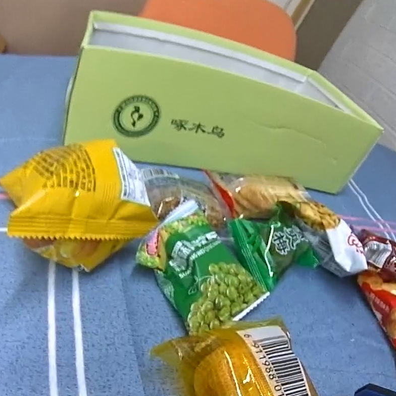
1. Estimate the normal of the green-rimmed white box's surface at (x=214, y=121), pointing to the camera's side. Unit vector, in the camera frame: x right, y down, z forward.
x=0.24, y=0.60, z=-0.76
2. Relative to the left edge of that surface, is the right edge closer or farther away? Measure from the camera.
Farther away
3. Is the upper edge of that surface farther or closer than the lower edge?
Closer
